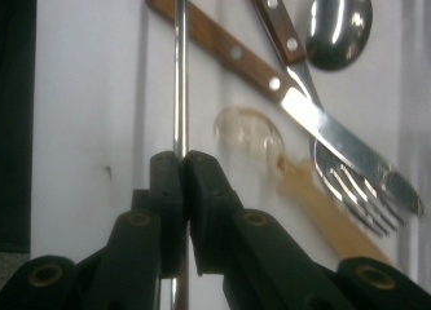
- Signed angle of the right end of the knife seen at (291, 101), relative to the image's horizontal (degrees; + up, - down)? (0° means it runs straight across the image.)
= -39
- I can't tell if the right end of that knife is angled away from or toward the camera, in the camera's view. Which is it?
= Away
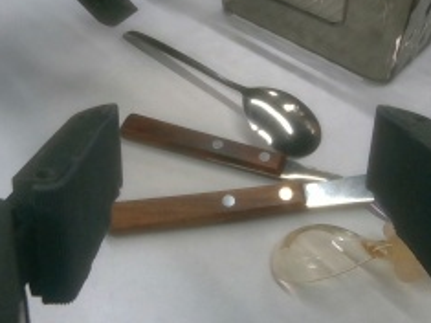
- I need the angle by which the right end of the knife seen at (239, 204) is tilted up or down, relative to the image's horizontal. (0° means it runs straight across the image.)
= Up by 7°
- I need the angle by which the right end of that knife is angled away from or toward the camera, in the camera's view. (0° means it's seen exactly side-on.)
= Away by 3°
